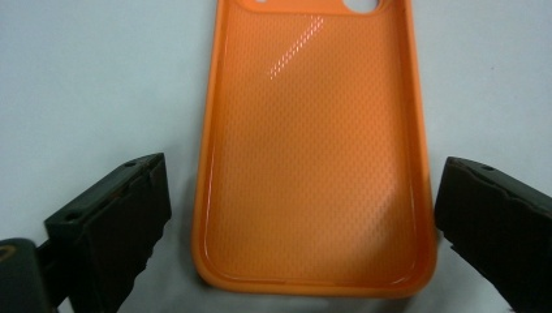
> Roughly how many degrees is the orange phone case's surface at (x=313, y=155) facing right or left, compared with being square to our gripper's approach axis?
0°
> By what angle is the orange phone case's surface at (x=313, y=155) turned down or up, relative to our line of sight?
up by 16°
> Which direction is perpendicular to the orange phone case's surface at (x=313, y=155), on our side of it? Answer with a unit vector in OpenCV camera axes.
[0.00, -0.28, -0.96]
